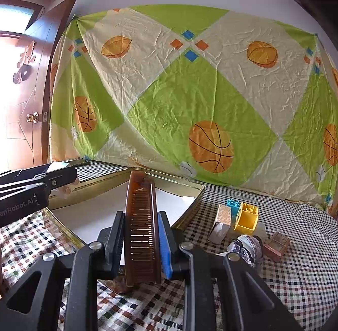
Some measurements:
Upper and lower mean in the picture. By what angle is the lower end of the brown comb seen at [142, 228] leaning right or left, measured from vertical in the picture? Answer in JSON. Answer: {"direction": "right", "degrees": 2}
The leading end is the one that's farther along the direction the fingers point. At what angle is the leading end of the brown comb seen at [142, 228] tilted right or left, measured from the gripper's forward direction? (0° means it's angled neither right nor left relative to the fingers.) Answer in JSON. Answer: {"direction": "left", "degrees": 2}
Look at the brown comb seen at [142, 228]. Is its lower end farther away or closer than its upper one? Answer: Closer
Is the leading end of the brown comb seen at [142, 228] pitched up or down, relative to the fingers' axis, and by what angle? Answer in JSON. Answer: {"direction": "up", "degrees": 35}
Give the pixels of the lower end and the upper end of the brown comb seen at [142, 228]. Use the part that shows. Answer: [144, 286] and [139, 170]
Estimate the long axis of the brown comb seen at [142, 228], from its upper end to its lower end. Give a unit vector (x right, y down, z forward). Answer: (0.15, 0.72, -0.67)
